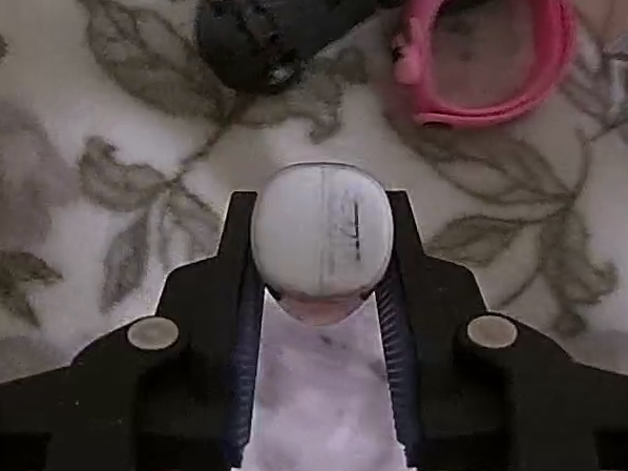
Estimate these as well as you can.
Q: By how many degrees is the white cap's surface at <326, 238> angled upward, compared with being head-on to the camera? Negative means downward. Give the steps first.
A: Normal (right, down, forward): x=0.02, y=-0.05, z=-1.00
Result: 2
